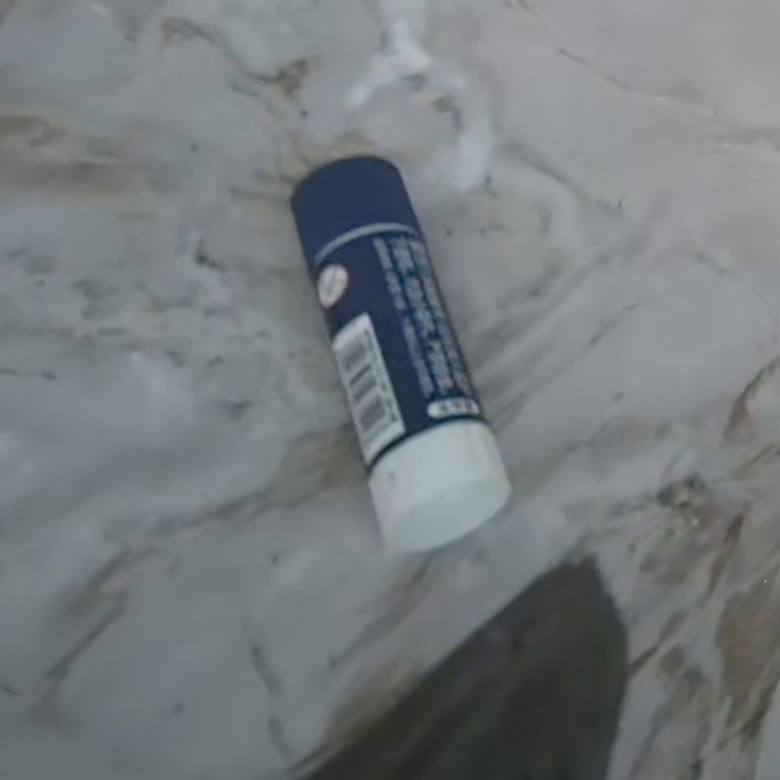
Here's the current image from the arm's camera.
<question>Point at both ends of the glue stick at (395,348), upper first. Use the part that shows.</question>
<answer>(339,160) and (453,538)</answer>
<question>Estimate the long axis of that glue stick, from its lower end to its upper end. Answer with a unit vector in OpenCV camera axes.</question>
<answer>[-0.27, -0.81, 0.53]</answer>
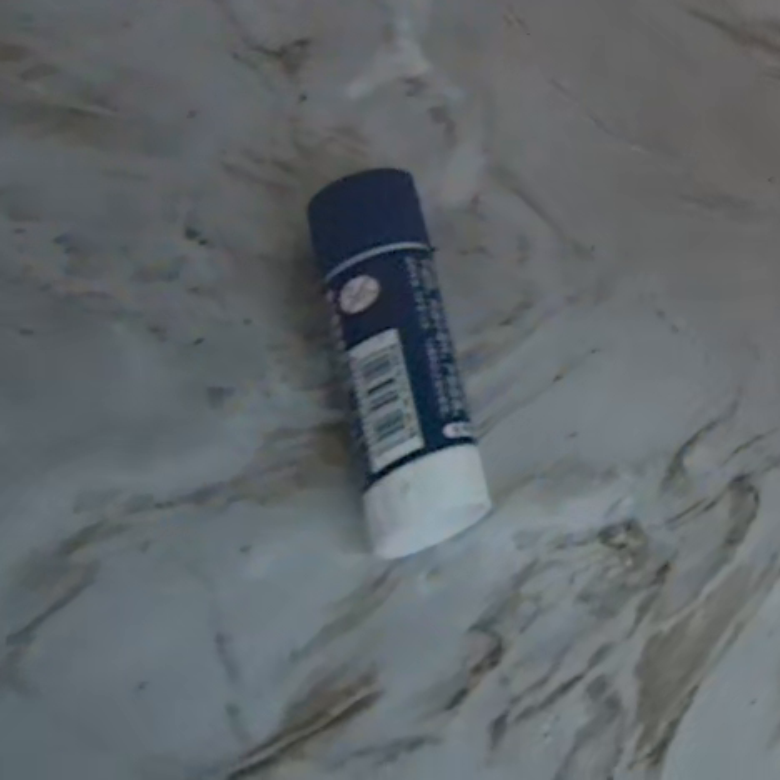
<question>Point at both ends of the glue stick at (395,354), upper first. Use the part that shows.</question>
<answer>(365,170) and (428,546)</answer>
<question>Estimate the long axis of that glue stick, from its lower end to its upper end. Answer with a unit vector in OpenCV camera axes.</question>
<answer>[-0.24, -0.90, 0.36]</answer>
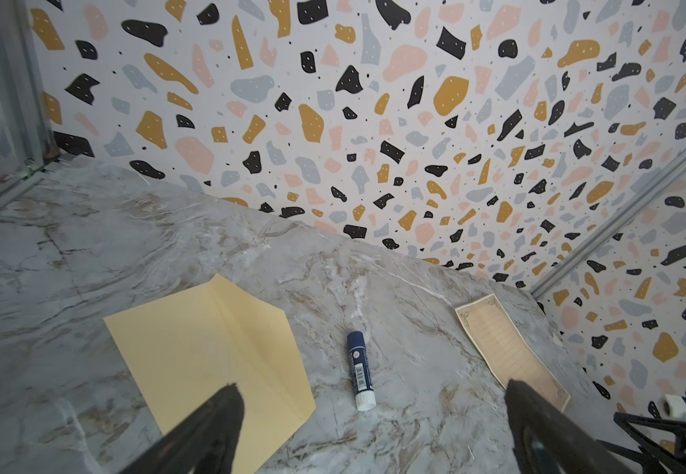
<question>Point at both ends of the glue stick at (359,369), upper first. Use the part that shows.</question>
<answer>(354,331) and (366,410)</answer>
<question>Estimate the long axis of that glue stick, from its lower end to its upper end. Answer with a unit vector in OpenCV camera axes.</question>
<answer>[-0.11, -0.65, 0.75]</answer>
